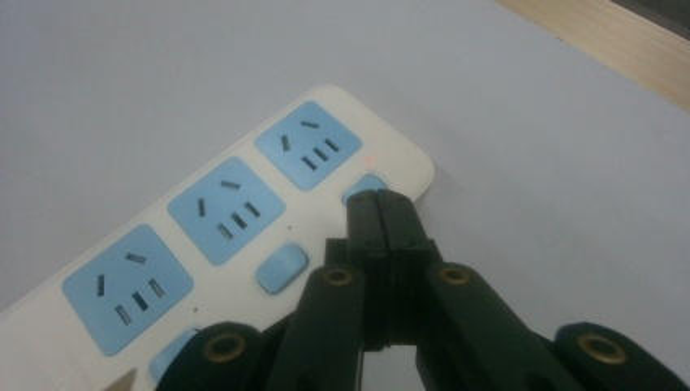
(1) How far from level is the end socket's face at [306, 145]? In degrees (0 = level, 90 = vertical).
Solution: 1 degree
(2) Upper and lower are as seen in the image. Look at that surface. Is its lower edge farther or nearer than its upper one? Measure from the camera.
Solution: nearer
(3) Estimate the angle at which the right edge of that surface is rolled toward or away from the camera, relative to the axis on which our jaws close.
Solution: 1 degree away from the camera
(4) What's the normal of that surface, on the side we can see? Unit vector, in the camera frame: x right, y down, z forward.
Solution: x=0.03, y=-0.45, z=-0.89
